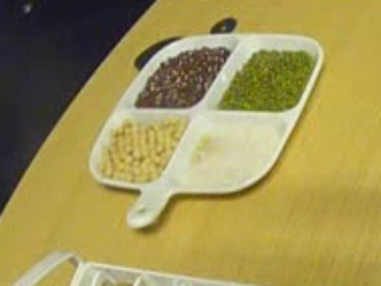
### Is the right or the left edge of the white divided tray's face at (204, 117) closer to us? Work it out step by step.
Normal (right, down, forward): (-0.37, -0.63, -0.68)
Result: the right edge

